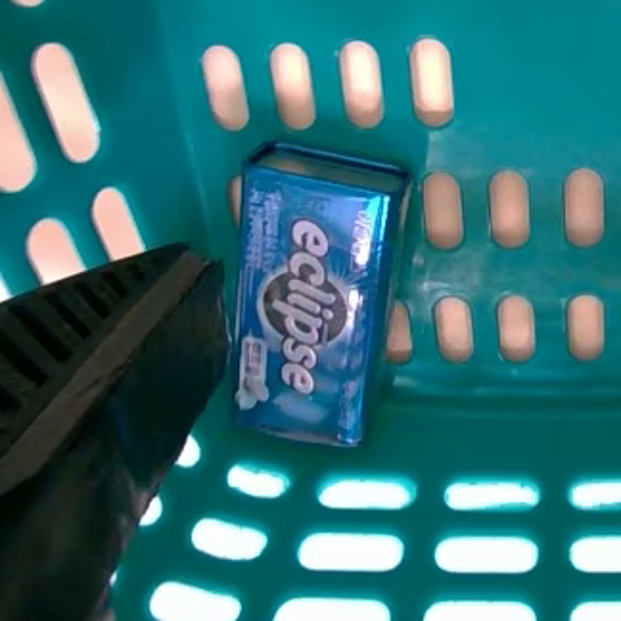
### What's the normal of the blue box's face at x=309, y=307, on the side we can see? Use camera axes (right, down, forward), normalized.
[-0.31, 0.45, -0.84]

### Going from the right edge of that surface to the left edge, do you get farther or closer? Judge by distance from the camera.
Farther.

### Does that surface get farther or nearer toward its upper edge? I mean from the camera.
Nearer.

